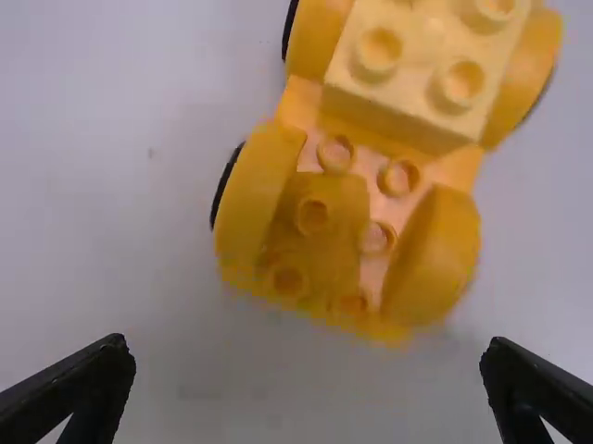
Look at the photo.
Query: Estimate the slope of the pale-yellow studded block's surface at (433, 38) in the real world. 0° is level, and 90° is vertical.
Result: 3 degrees.
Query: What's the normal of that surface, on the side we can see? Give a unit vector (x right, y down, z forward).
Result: [-0.06, 0.07, -1.00]
